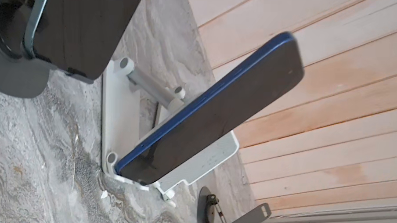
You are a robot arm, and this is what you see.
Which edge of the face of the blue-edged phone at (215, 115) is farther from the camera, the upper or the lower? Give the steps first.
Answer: Normal (right, down, forward): x=0.45, y=0.75, z=-0.49
Result: the lower edge
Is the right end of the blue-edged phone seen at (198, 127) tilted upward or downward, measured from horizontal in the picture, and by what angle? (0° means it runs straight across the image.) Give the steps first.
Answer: Ends: right (302, 50); left (123, 182)
Result: upward by 36 degrees
